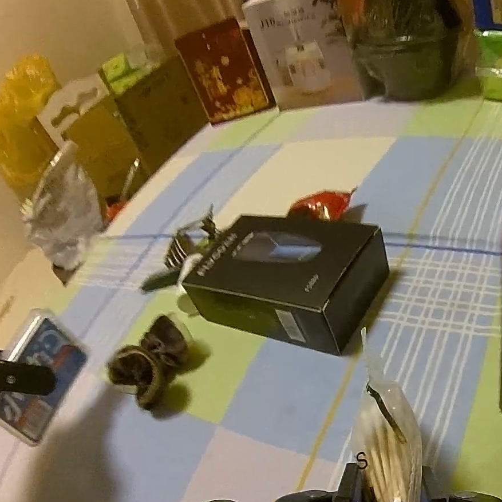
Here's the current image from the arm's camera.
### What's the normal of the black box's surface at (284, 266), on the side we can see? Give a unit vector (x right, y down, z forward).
(-0.41, -0.73, -0.55)

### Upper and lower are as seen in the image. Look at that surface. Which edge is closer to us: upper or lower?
lower

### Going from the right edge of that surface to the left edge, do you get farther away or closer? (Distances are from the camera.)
farther away

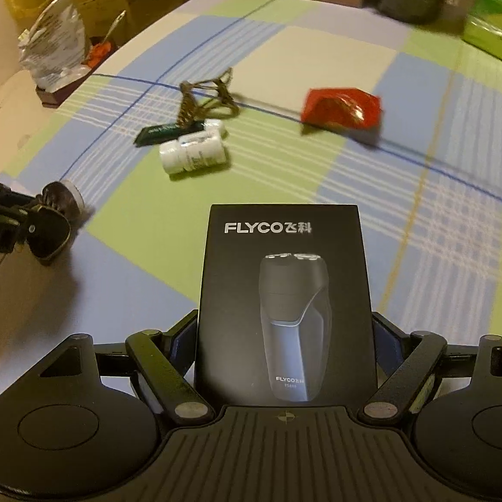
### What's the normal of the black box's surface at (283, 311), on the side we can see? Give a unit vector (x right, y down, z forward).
(-0.09, -0.46, -0.88)

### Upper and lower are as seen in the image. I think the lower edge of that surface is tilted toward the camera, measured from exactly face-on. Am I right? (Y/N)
Y

